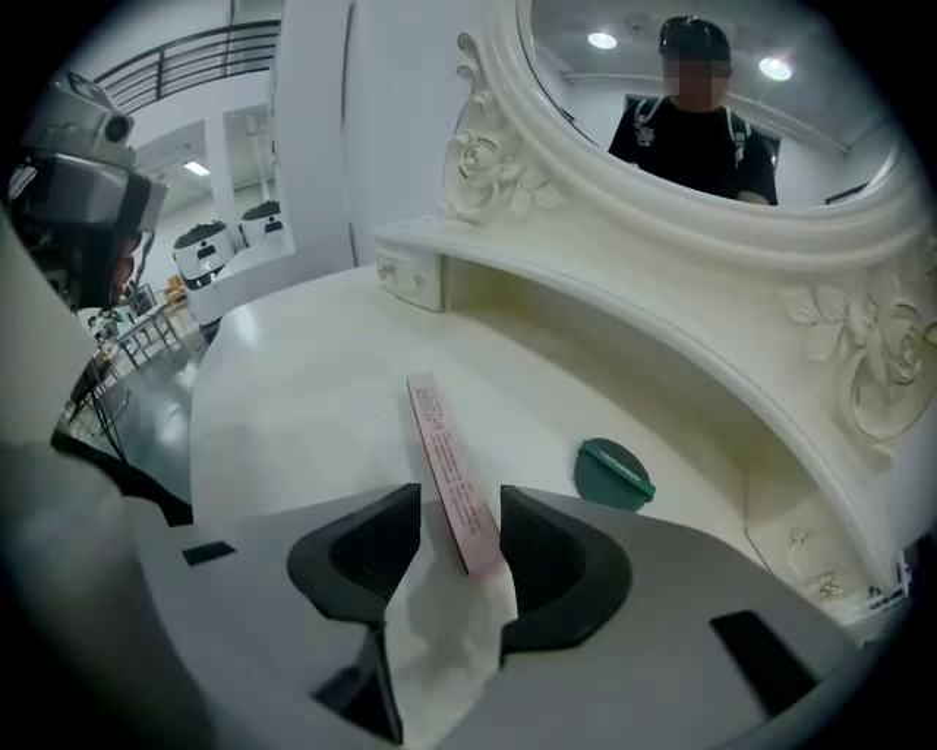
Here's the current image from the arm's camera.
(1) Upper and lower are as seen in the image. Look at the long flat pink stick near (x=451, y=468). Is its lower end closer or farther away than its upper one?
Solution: closer
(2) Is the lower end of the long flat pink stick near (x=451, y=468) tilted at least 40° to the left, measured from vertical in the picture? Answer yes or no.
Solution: no
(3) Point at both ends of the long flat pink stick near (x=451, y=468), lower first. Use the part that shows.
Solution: (x=493, y=572) and (x=416, y=372)
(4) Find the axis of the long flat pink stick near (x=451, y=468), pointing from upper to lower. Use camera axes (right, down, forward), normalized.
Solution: x=0.38, y=0.65, z=-0.66
